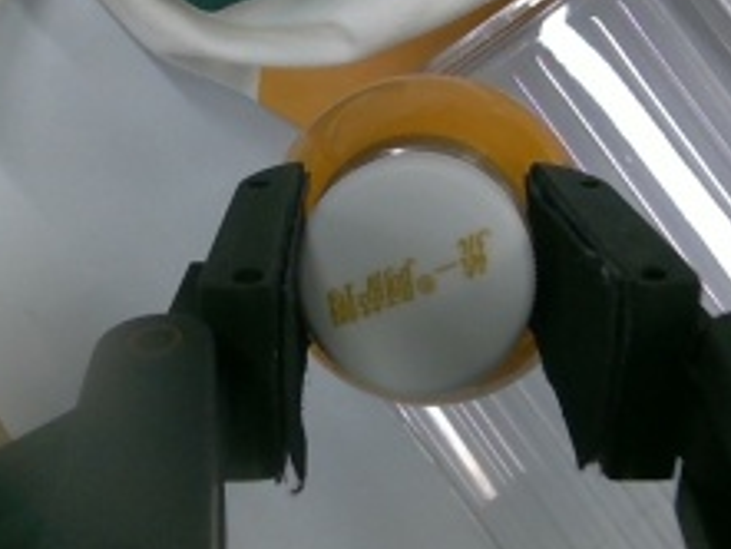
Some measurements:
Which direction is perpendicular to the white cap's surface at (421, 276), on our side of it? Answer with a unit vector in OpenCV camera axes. [0.00, 0.19, -0.98]
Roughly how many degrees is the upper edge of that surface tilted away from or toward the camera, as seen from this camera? toward the camera by 11°
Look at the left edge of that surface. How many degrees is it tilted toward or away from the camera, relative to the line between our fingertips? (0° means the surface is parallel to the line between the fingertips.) away from the camera by 1°
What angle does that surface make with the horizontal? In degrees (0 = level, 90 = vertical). 7°
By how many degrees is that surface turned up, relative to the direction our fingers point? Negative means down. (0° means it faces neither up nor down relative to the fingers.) 14
